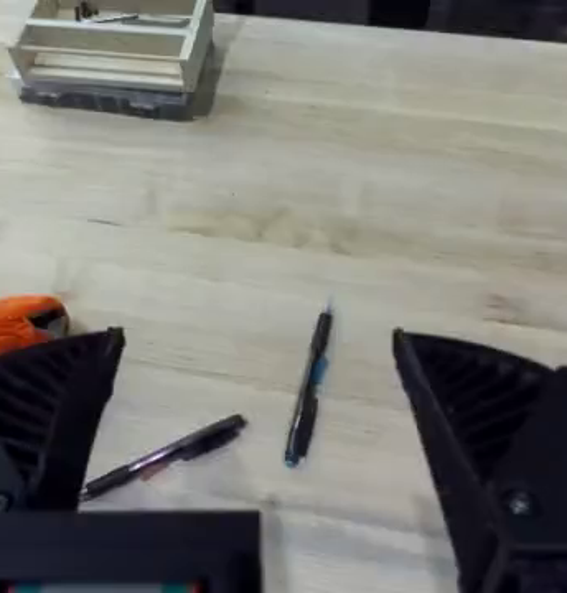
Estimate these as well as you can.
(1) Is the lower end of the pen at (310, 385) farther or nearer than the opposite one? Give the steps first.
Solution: Ends: lower (293, 467); upper (327, 305)
Axis, upper to lower (right, down, forward): x=-0.22, y=0.86, z=-0.46
Result: Nearer
